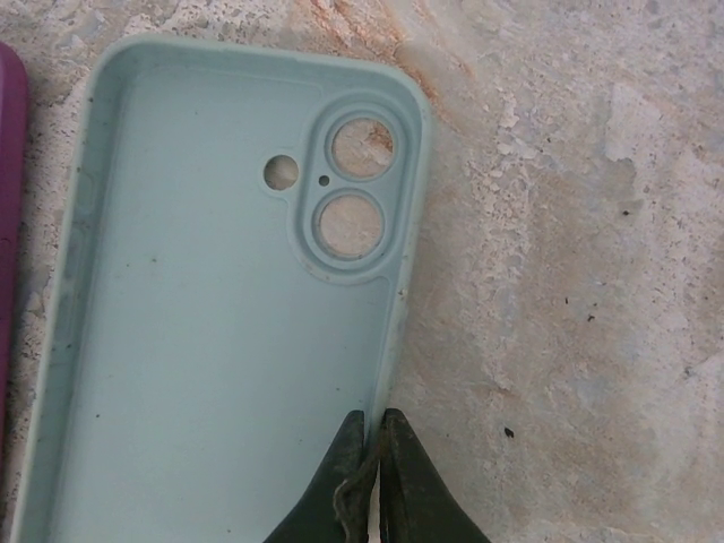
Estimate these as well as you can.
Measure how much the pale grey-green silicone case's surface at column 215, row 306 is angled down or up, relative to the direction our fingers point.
Up by 27 degrees.
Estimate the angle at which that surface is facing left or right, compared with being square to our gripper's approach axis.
Left by 3 degrees.
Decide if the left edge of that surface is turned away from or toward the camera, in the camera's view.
Away.
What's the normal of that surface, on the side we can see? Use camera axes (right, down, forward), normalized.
[-0.08, -0.02, -1.00]
